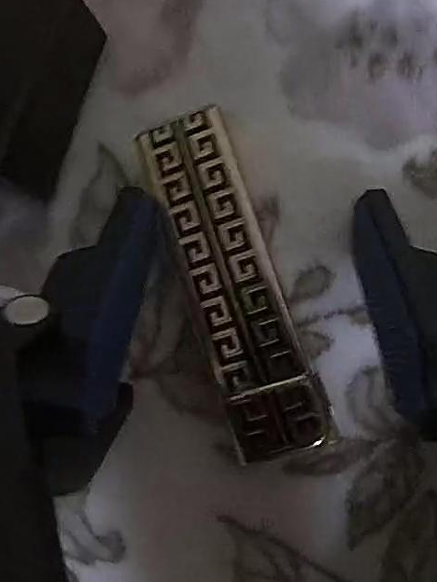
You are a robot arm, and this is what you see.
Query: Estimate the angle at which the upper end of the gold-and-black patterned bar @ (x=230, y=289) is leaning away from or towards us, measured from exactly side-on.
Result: 7° away.
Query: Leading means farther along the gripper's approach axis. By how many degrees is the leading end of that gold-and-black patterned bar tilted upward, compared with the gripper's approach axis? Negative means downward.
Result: 45
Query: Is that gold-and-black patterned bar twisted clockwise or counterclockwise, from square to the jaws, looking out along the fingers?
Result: CCW.
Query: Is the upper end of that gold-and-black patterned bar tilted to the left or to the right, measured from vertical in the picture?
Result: Left.
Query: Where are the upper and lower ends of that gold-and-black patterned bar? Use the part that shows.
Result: (x=179, y=115) and (x=287, y=459)
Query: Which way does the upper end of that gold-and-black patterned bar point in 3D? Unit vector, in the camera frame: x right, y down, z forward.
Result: [-0.28, -0.95, 0.11]
